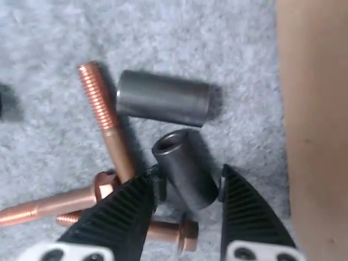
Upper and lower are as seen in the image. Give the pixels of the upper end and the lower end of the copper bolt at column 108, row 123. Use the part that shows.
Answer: column 87, row 62 and column 128, row 181
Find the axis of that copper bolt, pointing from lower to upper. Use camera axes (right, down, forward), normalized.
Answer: (-0.23, -0.91, -0.34)
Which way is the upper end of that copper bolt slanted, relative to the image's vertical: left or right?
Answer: Left
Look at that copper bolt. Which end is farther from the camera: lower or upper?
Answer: Lower
